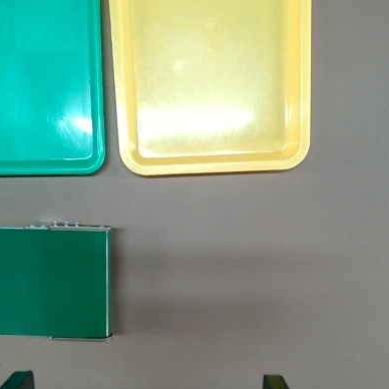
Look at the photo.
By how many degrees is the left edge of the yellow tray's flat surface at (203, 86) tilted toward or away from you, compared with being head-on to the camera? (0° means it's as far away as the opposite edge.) Toward by 3 degrees
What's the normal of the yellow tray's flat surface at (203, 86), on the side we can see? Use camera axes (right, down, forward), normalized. [0.04, 0.06, -1.00]
